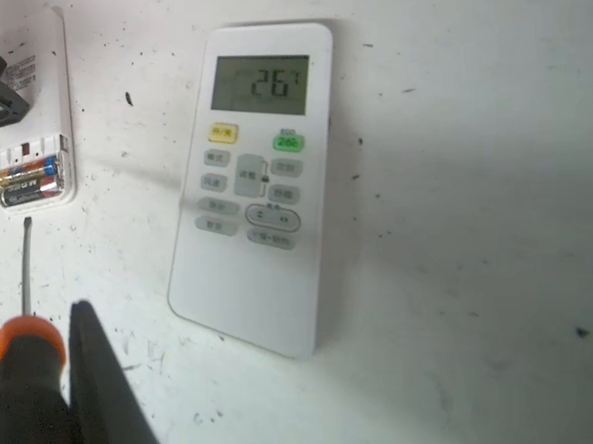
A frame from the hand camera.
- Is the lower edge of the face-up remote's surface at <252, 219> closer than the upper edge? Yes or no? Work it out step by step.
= Normal (right, down, forward): (-0.08, -0.16, -0.98)
Result: yes
